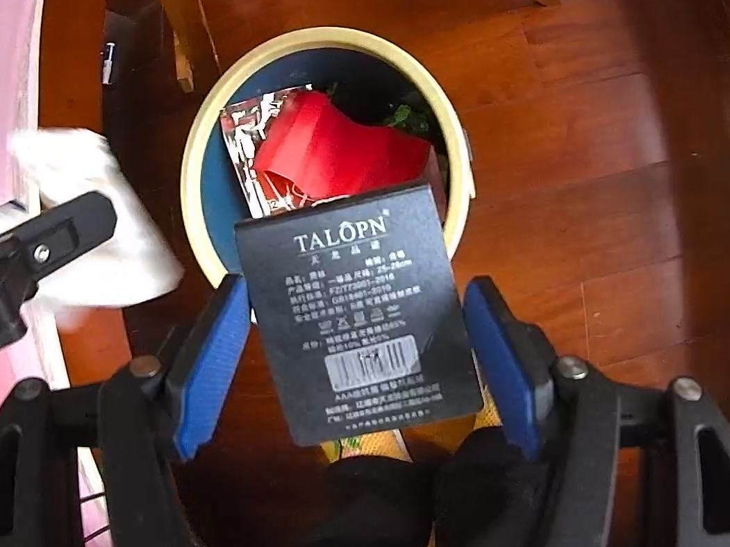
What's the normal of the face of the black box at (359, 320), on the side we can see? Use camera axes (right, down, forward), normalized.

x=0.03, y=0.03, z=-1.00

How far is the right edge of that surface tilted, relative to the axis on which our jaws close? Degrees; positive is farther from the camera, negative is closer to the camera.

1

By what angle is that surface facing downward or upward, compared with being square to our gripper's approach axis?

up by 27 degrees

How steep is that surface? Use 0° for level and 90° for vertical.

21 degrees

